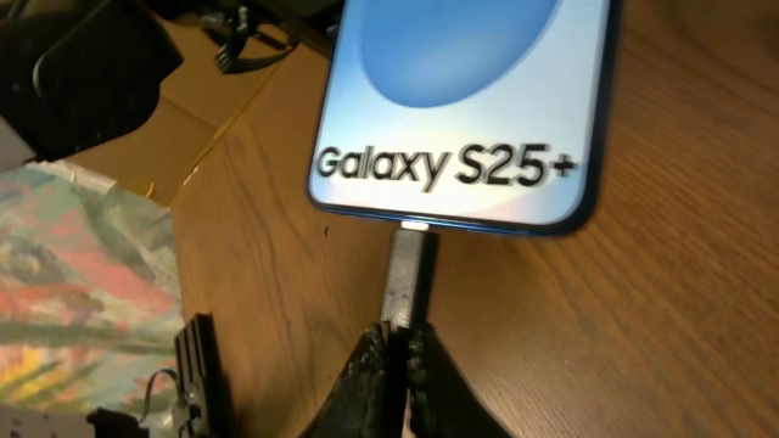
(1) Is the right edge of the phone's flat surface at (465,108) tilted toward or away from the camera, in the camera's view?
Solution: toward
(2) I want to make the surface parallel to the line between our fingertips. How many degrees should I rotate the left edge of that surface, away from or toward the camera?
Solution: turn it 29 deg toward the camera
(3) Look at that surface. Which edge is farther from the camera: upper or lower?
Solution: upper
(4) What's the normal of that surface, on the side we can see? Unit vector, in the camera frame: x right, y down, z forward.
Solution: x=-0.48, y=-0.15, z=-0.86
